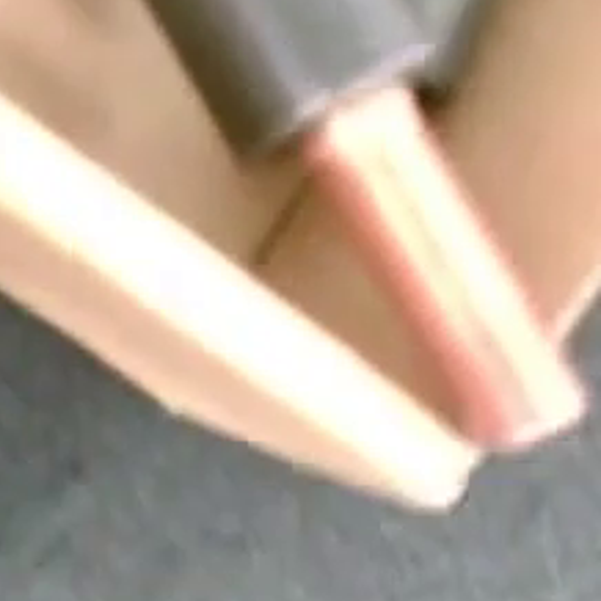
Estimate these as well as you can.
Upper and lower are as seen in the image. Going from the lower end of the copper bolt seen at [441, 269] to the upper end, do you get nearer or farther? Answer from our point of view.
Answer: Nearer
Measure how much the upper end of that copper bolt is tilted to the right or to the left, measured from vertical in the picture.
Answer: To the left by 30°
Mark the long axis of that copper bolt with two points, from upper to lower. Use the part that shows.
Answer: [347, 103] and [538, 441]
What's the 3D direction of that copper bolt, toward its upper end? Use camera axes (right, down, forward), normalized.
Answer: x=-0.48, y=-0.87, z=-0.14
